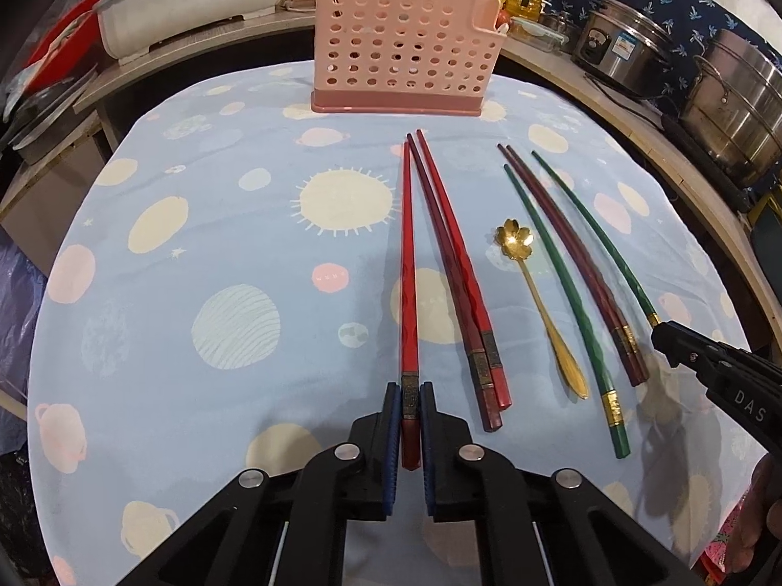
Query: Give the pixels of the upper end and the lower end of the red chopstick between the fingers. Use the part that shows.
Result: [405, 137] and [410, 470]
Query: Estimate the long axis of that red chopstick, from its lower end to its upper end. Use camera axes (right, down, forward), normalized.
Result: x=0.02, y=-0.79, z=0.61
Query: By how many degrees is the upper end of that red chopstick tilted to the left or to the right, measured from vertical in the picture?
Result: Left by 1°
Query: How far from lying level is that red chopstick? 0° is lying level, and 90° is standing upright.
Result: 6°
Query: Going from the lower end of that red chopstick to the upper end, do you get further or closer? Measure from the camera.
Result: Further
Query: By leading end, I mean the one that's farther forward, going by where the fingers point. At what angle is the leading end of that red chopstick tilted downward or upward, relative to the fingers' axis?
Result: Up by 40°
